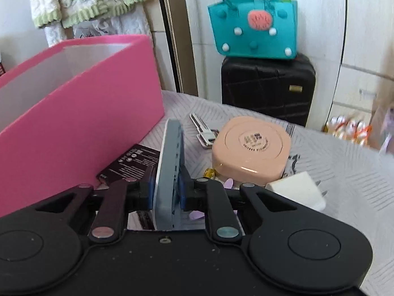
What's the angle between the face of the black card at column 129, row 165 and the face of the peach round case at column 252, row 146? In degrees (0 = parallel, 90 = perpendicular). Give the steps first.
Normal (right, down, forward): (-0.08, -0.75, -0.65)
Other normal: (-0.08, -0.67, -0.74)
Result: 7 deg
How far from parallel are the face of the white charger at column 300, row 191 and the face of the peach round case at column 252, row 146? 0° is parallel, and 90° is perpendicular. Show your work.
Normal (right, down, forward): (-0.02, -0.67, -0.74)
Other normal: (-0.08, -0.67, -0.74)
Result: 4 deg
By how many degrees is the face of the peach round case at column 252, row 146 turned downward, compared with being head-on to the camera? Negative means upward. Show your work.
Normal (right, down, forward): (-0.08, -0.67, -0.74)
Result: -43
